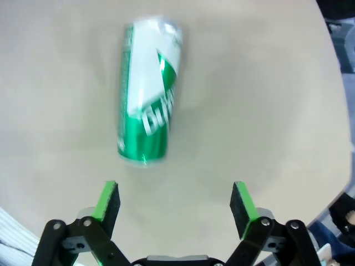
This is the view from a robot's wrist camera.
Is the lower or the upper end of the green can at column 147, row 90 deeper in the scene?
Lower
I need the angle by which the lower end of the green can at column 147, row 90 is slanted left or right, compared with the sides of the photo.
7° left
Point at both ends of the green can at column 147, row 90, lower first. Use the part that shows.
column 140, row 163 and column 157, row 17
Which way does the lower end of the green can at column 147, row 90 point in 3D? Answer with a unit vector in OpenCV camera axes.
x=-0.14, y=0.94, z=0.31
